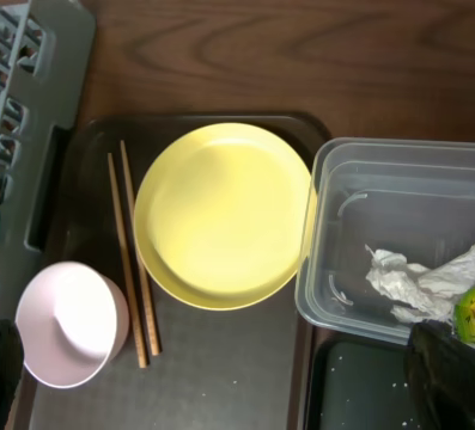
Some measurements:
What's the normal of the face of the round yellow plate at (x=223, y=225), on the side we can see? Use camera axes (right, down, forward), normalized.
[-0.24, -0.19, -0.95]
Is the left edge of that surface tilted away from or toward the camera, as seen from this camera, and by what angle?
Away by 16 deg
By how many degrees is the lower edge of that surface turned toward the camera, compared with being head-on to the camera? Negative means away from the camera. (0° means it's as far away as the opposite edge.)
10
